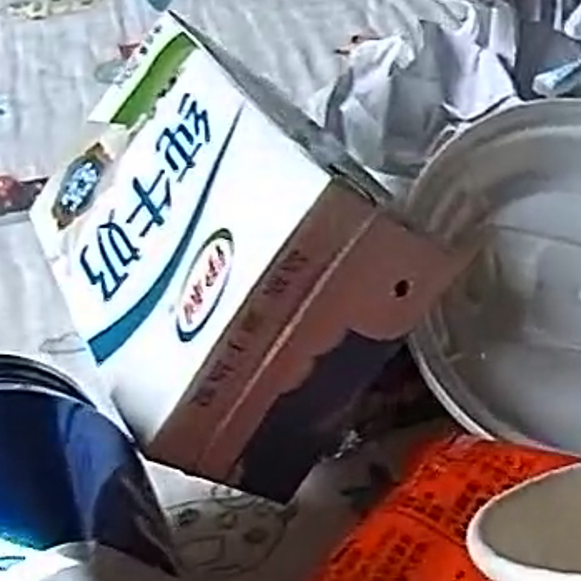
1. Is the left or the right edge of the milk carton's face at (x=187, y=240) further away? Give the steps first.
Normal (right, down, forward): [-0.73, -0.34, -0.59]
Result: Left
